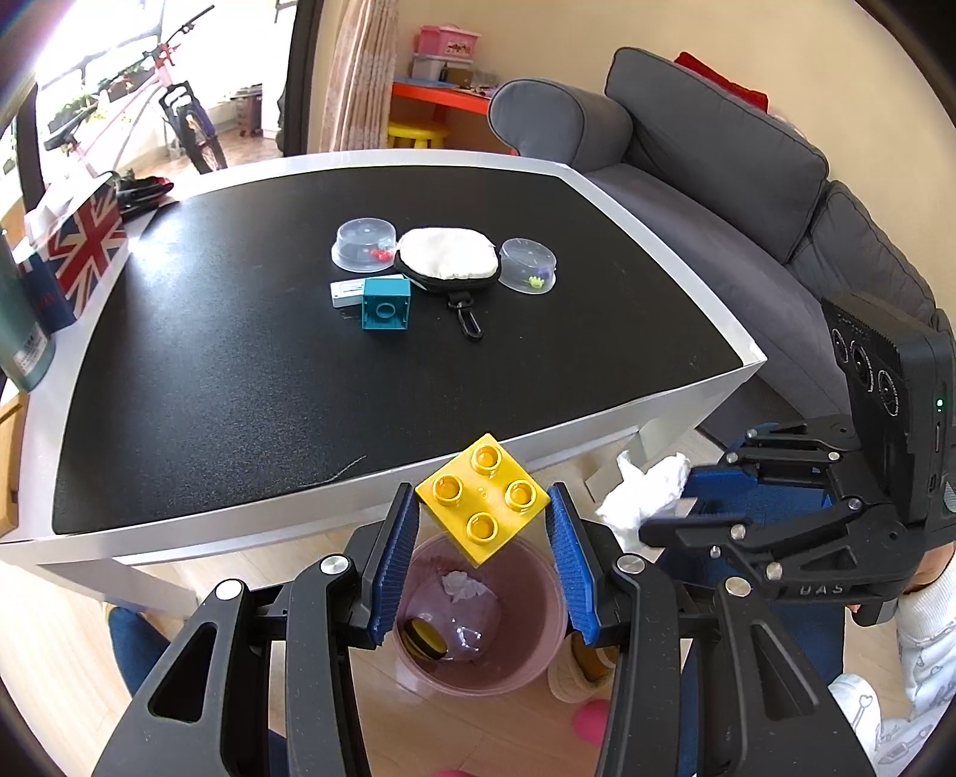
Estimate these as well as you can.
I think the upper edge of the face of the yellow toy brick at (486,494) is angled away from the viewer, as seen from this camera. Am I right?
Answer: yes
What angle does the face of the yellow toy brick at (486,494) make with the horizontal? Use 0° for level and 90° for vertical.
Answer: 11°
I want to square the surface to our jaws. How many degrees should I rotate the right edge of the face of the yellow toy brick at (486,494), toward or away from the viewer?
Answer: turn it 2° toward the viewer
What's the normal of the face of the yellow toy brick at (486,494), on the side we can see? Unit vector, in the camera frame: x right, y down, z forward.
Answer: (0.05, -0.54, -0.84)
